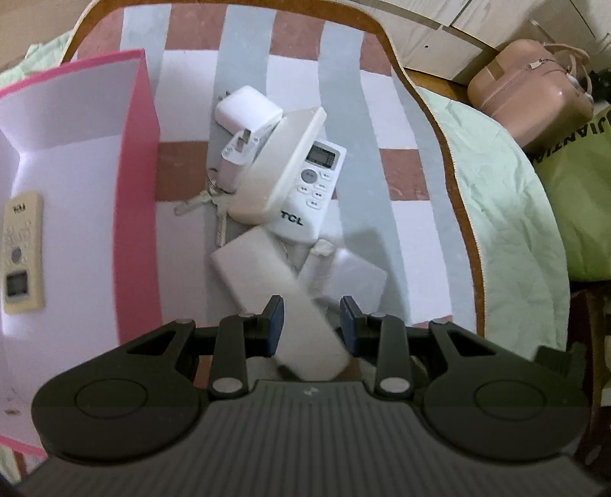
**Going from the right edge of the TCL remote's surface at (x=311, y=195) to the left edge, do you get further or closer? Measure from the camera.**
Closer.

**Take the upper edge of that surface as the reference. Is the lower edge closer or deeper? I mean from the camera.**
Closer.

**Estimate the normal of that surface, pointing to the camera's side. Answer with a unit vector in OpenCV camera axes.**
(0.24, -0.28, -0.93)

